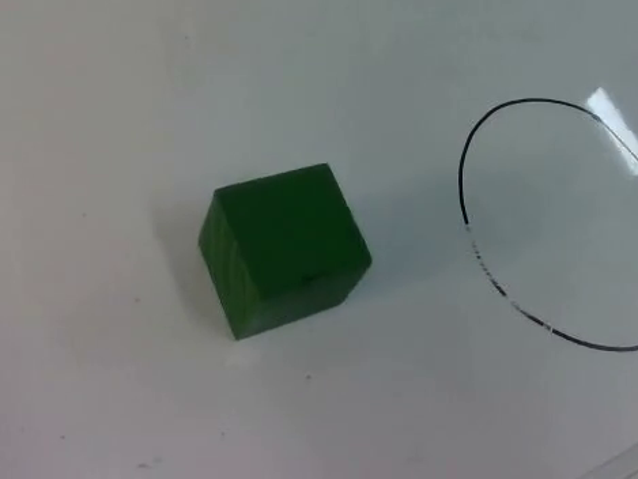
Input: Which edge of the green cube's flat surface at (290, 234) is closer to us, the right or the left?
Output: Left
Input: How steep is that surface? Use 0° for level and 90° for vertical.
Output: 4 deg
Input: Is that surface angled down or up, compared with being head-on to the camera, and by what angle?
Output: 25 deg up
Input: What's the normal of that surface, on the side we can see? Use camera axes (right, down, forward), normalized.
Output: [0.25, -0.41, -0.88]
